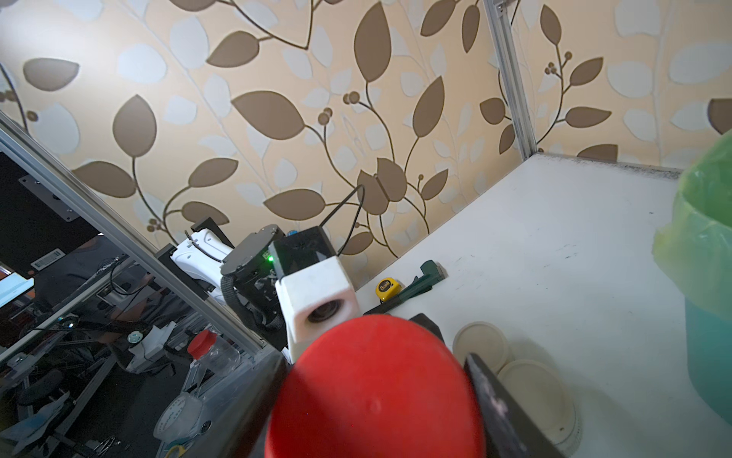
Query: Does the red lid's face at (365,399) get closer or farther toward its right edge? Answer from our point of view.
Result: Closer
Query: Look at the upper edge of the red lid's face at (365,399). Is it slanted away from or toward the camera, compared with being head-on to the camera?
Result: Away
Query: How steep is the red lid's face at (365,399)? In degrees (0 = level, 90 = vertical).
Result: 25°
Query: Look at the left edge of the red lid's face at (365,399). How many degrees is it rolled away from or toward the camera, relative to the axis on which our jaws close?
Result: 9° away
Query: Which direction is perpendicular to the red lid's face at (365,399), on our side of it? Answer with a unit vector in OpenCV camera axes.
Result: x=-0.16, y=-0.70, z=-0.70
